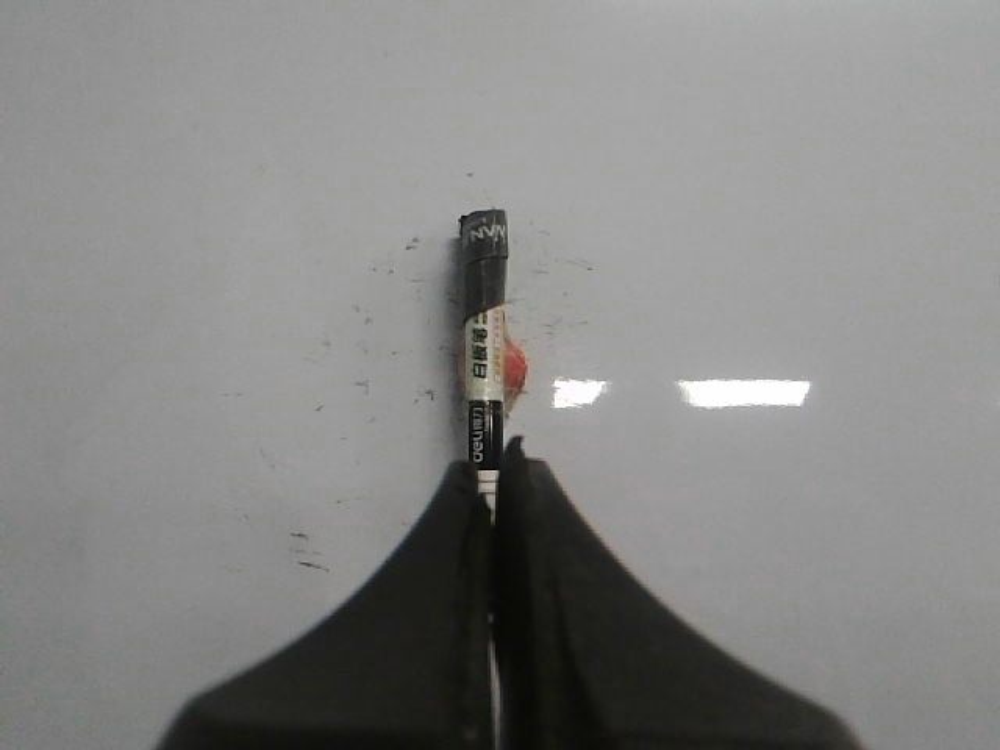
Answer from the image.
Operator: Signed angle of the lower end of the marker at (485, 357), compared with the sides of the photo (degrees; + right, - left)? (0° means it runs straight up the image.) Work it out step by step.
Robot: Ends: lower (485, 507); upper (485, 210)
Result: 0
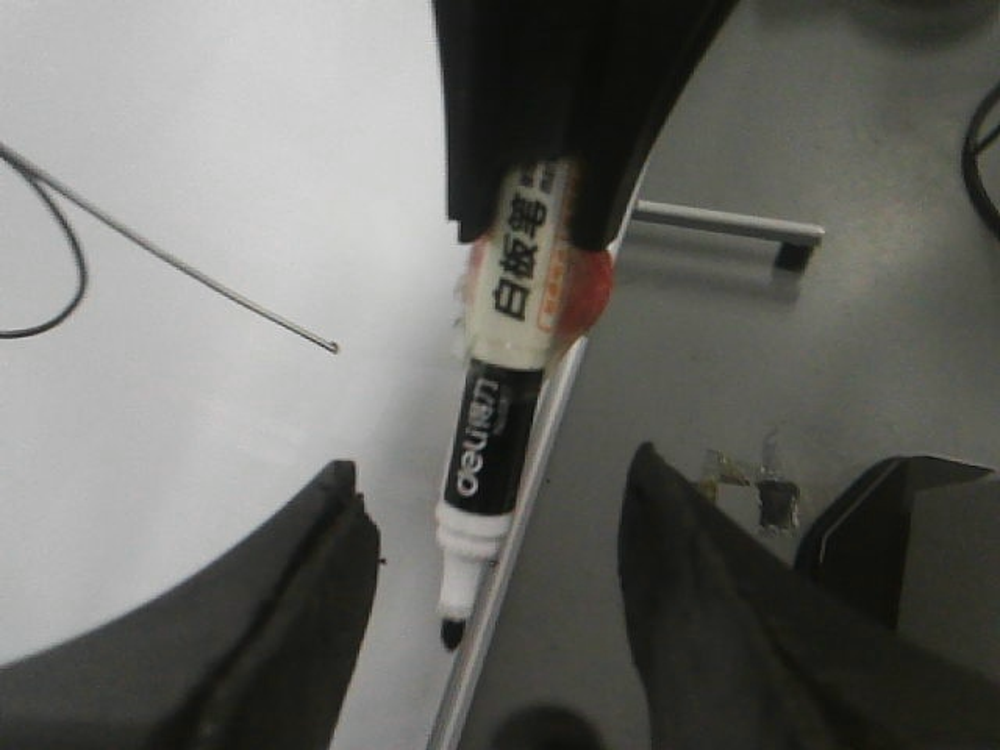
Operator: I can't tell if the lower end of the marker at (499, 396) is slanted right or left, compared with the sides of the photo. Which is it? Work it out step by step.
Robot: Ends: lower (447, 648); upper (550, 158)
Result: Left.
